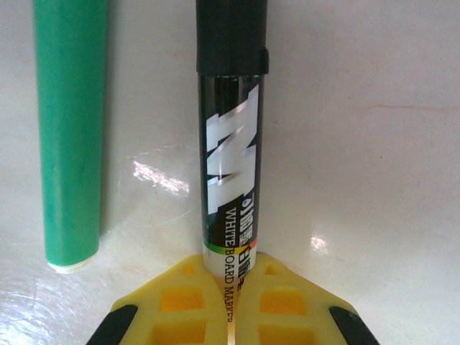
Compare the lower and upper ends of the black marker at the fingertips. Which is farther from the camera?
The lower end.
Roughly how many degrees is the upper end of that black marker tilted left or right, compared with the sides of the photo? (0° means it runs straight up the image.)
0°.
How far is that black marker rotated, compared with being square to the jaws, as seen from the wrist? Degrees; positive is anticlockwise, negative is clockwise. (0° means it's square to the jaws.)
0
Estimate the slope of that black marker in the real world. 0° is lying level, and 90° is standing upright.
2°.
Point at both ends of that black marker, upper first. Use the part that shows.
231,0 and 230,321
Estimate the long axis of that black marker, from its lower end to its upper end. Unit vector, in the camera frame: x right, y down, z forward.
x=0.00, y=-0.94, z=-0.33
